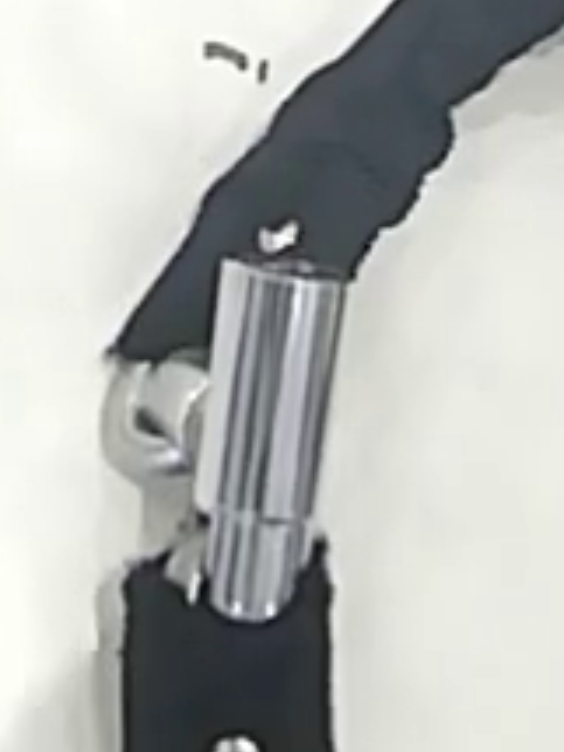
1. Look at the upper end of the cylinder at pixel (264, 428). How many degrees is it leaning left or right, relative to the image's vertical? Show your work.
Ends: upper (279, 242); lower (247, 623)
Result: 5° right
